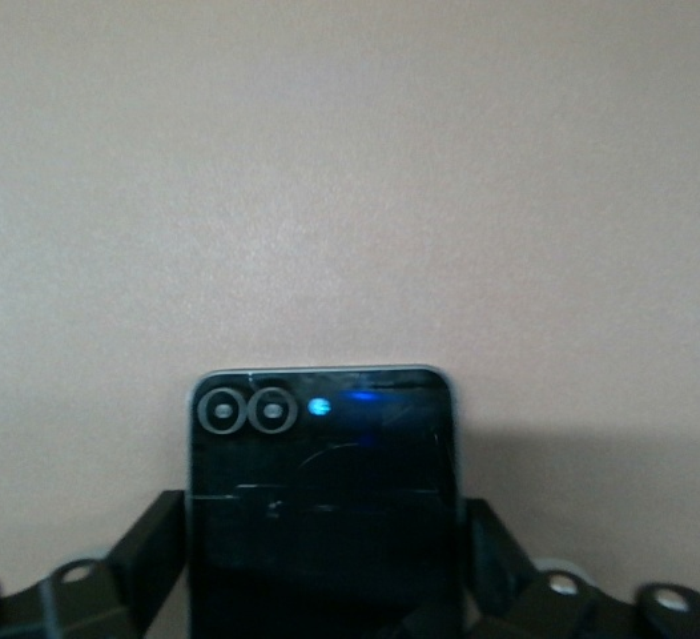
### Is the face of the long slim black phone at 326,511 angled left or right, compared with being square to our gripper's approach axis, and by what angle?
left by 2°

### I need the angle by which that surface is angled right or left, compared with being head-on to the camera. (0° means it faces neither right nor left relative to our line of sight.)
left by 6°

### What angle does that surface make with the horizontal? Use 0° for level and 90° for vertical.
1°

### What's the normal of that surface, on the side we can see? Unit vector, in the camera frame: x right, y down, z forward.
[-0.05, -0.09, -0.99]

